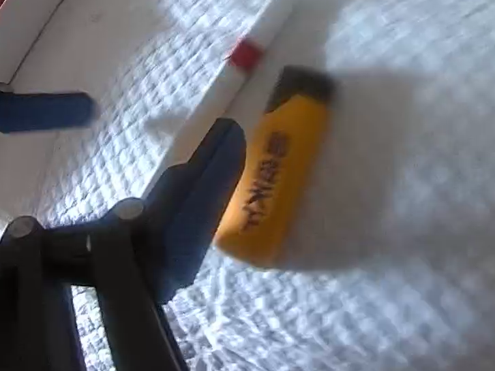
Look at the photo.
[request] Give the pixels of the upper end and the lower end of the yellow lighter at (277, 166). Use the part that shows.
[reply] (313, 69) and (244, 263)
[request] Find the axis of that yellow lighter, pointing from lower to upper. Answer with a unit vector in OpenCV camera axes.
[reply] [0.35, -0.94, 0.03]
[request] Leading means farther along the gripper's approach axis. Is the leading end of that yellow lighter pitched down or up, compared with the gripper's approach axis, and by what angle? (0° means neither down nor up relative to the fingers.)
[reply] 43° up
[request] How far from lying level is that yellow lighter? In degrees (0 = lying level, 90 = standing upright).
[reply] 1°
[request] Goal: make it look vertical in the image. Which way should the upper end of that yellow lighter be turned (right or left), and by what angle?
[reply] turn it 20° left
